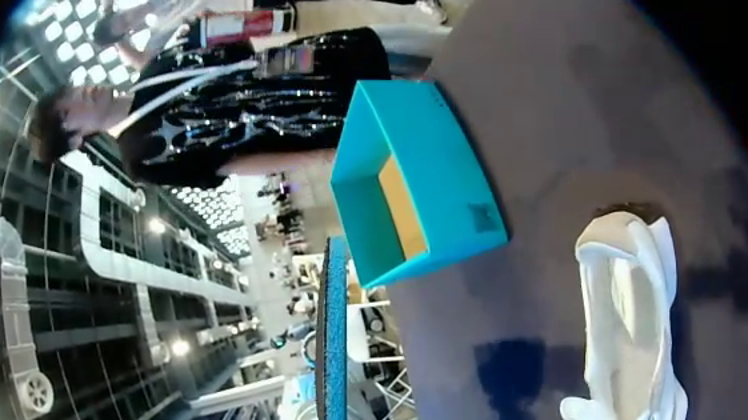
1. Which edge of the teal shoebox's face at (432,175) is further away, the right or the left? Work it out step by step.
Normal (right, down, forward): [0.27, -0.40, -0.88]
Result: The right edge
